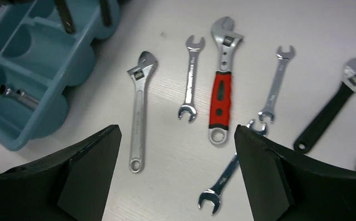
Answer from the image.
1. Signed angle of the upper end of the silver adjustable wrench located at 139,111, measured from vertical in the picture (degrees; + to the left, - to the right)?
-3
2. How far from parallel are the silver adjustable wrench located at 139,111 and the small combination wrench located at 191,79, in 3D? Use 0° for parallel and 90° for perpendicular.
7 degrees
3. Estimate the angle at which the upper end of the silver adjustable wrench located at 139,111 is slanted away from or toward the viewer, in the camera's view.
away from the viewer by 16 degrees
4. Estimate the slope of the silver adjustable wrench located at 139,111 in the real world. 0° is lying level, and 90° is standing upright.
2 degrees
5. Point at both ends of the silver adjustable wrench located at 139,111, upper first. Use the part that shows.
143,51 and 136,172
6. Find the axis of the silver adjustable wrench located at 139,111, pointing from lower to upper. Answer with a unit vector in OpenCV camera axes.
x=0.00, y=-0.96, z=0.26
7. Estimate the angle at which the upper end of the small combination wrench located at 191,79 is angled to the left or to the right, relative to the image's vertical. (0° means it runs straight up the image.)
to the right by 6 degrees
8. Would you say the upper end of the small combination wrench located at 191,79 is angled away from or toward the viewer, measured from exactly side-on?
away from the viewer
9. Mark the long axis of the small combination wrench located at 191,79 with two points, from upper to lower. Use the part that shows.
196,35 and 186,122
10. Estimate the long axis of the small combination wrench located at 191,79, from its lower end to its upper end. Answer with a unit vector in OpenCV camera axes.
x=0.12, y=-0.96, z=0.26
